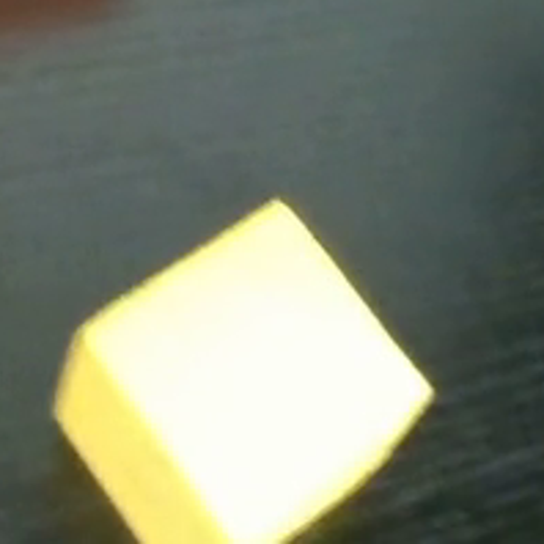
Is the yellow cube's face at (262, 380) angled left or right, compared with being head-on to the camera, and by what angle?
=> 12 degrees right
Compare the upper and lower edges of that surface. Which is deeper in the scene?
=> upper
